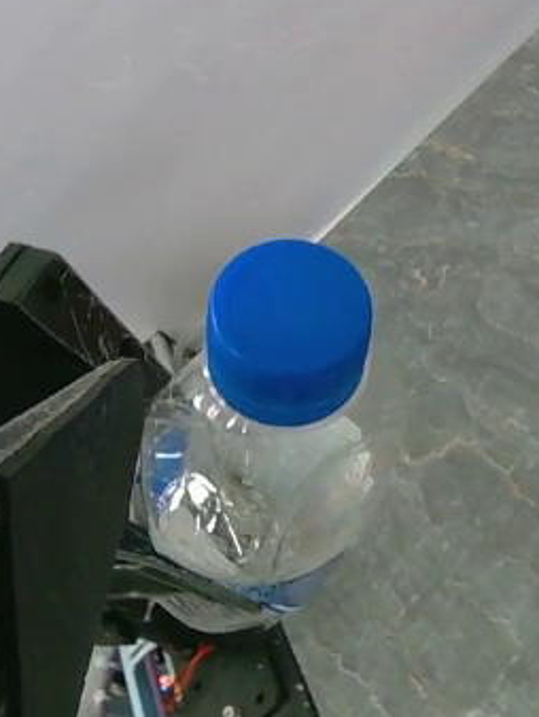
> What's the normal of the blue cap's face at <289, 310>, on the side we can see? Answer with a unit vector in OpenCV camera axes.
(-0.01, -0.36, -0.93)
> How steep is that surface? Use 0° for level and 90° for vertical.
41 degrees
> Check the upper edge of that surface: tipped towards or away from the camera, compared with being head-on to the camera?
away
